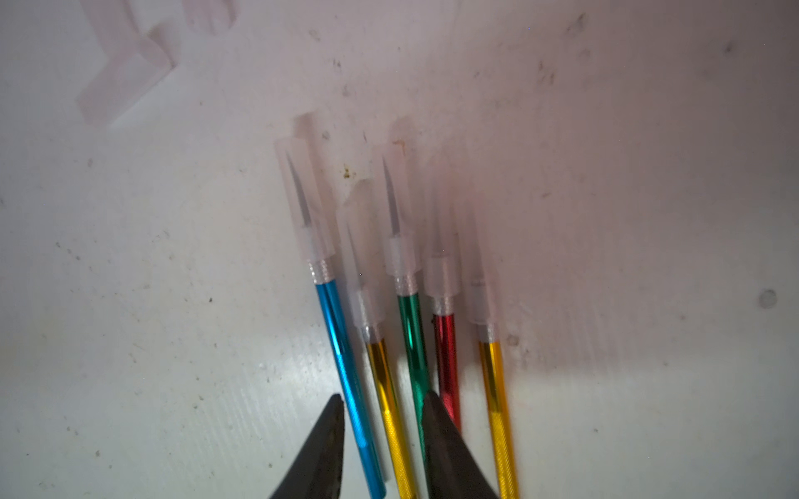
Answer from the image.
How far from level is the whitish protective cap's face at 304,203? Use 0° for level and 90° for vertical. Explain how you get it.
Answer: Normal (right, down, forward): x=-0.11, y=0.20, z=-0.97
Up: x=-0.11, y=0.20, z=-0.97
Result: 0 degrees
